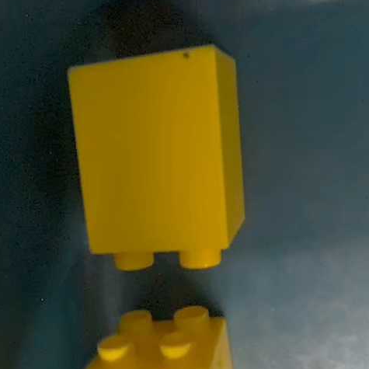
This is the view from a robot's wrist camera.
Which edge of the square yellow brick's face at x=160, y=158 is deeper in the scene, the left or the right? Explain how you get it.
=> Normal (right, down, forward): (-0.21, 0.16, -0.97)
Result: the left edge
